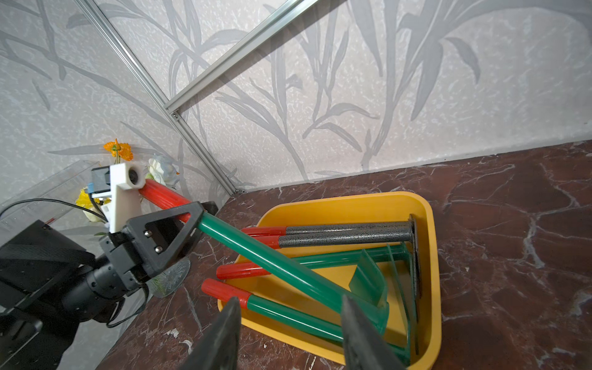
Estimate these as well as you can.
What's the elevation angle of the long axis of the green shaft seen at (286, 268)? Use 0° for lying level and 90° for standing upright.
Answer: 36°
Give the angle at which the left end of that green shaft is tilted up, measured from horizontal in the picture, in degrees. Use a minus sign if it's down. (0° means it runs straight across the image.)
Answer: 28
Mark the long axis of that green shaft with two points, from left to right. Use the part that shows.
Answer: (198, 221) and (387, 322)
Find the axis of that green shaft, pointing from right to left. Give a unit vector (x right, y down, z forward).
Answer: (-0.91, -0.36, 0.20)
